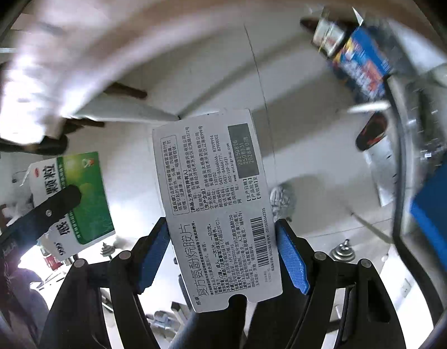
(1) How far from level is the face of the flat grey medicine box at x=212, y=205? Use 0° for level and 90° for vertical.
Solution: 22°.
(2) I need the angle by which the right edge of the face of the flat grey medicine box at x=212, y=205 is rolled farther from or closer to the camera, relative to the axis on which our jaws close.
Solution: 4° farther from the camera.
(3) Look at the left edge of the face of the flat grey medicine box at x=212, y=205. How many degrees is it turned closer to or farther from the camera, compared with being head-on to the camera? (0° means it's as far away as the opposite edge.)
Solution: 1° closer to the camera.
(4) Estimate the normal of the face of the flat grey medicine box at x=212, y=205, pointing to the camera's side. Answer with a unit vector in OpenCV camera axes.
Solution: [0.07, -0.05, -1.00]
